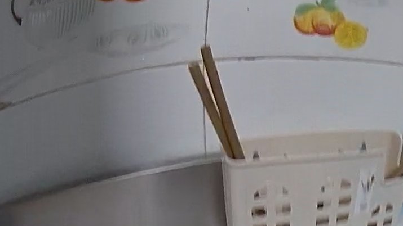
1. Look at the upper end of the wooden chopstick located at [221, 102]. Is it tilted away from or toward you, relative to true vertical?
toward me
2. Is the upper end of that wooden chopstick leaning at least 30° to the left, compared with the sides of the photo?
nope
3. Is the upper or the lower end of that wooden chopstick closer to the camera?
the upper end
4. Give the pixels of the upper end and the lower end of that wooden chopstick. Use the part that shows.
[204, 45] and [241, 159]
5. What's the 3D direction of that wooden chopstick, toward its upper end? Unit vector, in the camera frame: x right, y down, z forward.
(-0.34, -0.83, -0.44)
